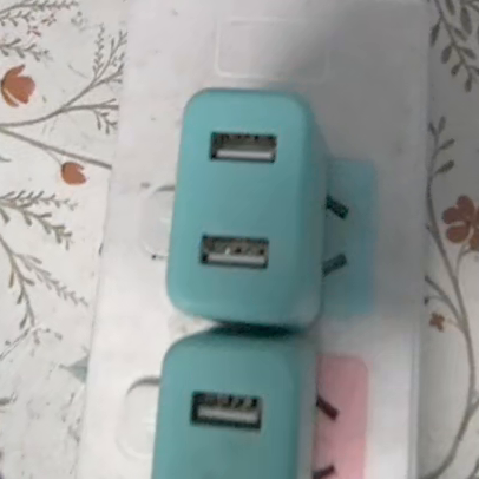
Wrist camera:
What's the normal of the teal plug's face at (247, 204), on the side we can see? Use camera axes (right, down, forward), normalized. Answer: x=-0.17, y=-0.09, z=-0.98
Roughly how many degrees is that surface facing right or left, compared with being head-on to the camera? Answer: 9 degrees left
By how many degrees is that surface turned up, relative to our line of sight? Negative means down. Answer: 8
